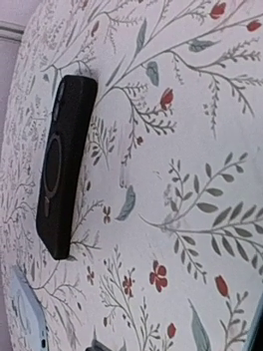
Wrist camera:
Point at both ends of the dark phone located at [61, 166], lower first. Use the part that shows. [52, 258] and [81, 76]
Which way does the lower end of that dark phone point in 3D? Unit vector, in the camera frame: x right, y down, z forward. x=-0.19, y=0.97, z=0.17
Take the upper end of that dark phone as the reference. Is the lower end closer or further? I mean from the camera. further
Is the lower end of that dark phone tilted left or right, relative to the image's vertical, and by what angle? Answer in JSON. {"direction": "left", "degrees": 9}
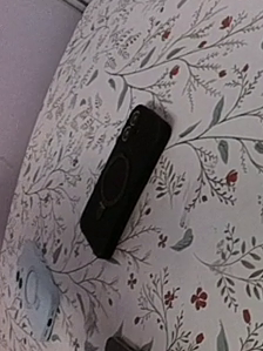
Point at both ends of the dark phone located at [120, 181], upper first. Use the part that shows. [155, 112] and [90, 253]
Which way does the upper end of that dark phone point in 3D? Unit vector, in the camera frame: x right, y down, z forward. x=0.44, y=-0.88, z=-0.19
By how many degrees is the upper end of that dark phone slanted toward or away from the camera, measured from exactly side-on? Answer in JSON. {"direction": "toward", "degrees": 13}
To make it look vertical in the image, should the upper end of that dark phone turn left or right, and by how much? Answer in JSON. {"turn": "left", "degrees": 25}
